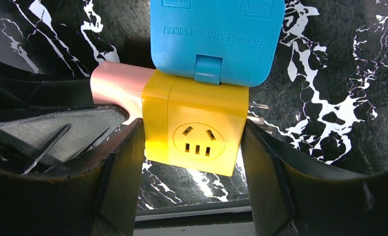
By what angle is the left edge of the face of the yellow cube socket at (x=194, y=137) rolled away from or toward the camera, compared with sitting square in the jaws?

away from the camera by 10 degrees

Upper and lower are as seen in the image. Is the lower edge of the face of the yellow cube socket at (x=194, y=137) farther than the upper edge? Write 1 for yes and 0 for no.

1

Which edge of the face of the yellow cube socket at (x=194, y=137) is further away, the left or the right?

the left edge

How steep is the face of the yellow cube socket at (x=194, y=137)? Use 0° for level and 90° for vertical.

1 degree

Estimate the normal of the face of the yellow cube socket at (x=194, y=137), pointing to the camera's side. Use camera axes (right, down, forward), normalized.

[-0.19, 0.63, -0.76]

